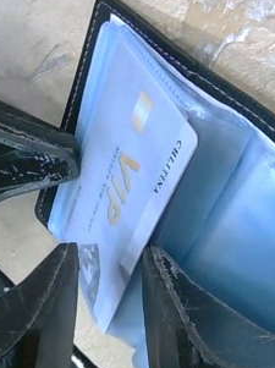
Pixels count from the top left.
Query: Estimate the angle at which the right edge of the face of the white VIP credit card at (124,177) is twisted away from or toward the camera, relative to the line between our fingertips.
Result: toward by 64 degrees
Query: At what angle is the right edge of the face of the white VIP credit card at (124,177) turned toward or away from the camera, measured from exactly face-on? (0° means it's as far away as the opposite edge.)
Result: toward by 63 degrees
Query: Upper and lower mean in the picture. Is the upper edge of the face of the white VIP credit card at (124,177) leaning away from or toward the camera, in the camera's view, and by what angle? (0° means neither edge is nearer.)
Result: away by 3 degrees
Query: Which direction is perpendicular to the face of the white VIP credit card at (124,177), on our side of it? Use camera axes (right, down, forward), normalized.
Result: x=-0.88, y=-0.02, z=-0.48
